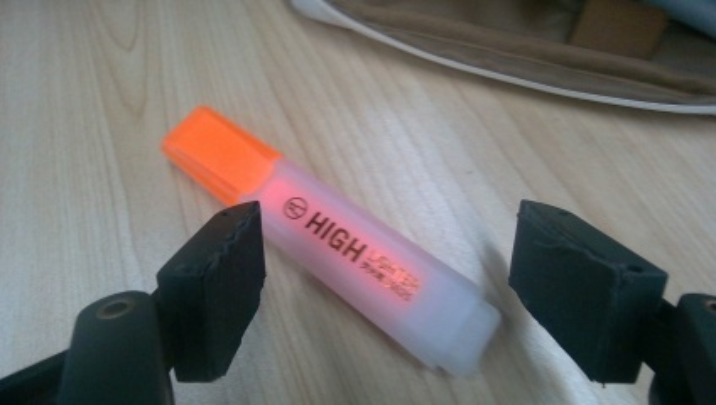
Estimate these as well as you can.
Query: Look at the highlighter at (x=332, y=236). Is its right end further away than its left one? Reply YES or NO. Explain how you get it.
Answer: Ends: right (x=485, y=353); left (x=180, y=120)
Axis, left to right (right, down, forward): x=0.78, y=0.55, z=-0.31
Result: NO
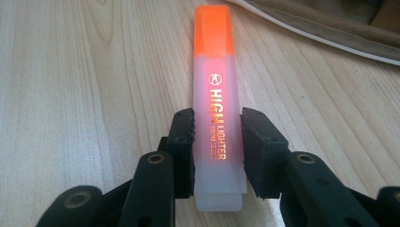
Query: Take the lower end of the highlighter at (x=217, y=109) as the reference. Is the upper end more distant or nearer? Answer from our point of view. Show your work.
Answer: Ends: upper (x=214, y=5); lower (x=220, y=211)
Axis, lower to upper (right, down, forward): x=0.00, y=-0.93, z=0.36
Result: More distant.
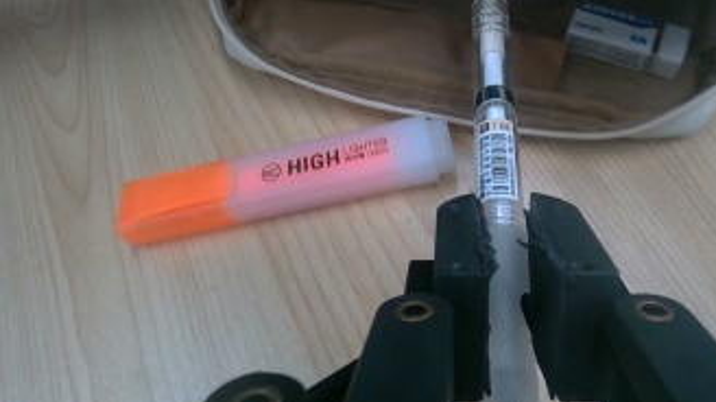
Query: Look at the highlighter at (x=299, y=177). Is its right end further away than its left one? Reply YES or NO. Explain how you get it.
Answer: Ends: right (x=451, y=142); left (x=115, y=221)
Axis, left to right (right, down, forward): x=0.95, y=-0.23, z=-0.20
Result: NO
